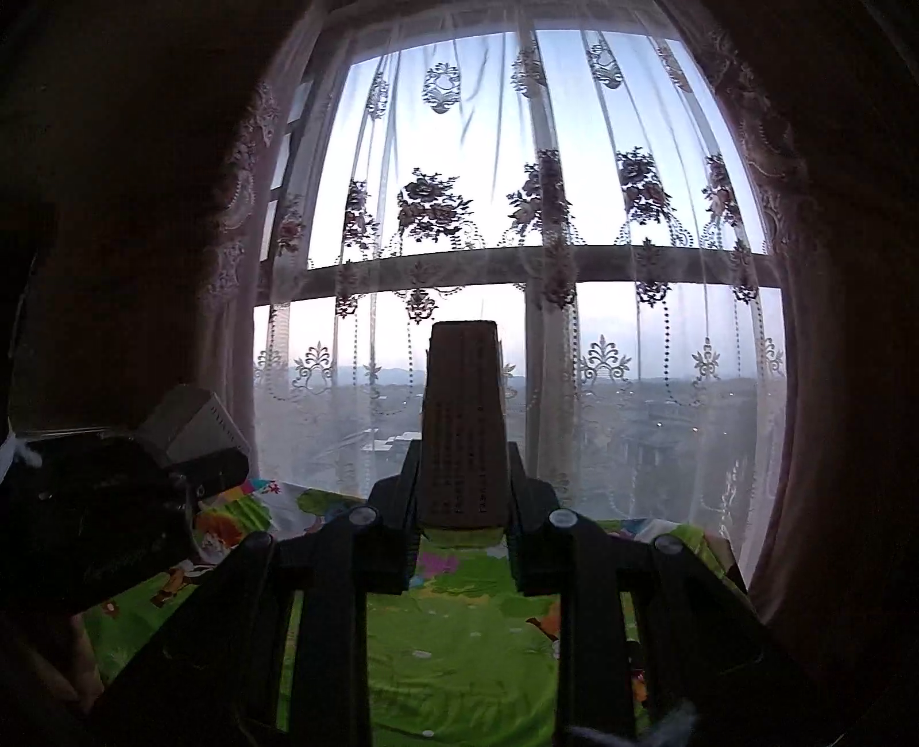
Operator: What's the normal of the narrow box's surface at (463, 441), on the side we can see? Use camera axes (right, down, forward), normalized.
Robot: (-0.09, -0.56, -0.83)
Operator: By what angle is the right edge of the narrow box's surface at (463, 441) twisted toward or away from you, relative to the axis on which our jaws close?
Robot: 5 degrees toward me
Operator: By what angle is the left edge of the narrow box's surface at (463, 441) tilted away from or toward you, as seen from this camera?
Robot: 5 degrees away from me
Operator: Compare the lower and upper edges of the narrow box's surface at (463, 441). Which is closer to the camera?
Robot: the lower edge
